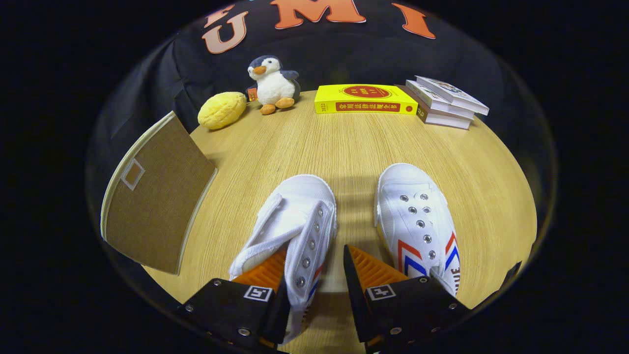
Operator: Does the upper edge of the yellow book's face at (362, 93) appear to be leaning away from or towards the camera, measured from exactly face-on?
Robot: away
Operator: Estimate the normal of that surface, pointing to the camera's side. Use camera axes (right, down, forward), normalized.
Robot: (-0.16, -0.60, -0.78)
